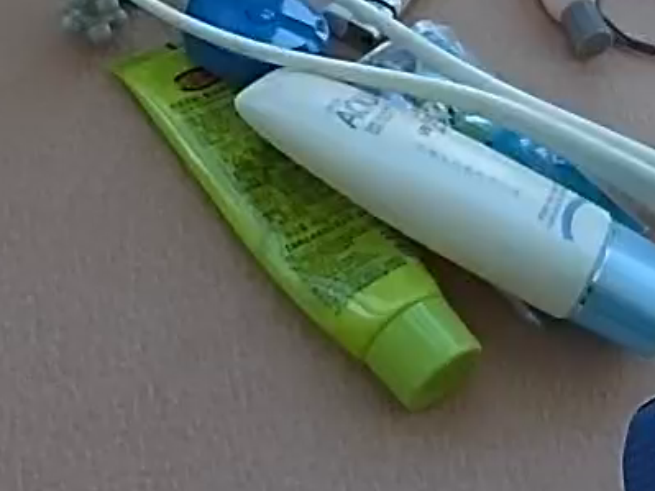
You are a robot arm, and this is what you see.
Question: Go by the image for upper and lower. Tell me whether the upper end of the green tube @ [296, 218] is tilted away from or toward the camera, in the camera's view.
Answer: away

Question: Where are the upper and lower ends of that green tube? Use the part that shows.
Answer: [132, 50] and [460, 384]

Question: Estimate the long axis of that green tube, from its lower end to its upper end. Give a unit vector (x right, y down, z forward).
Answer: x=-0.63, y=-0.64, z=0.44

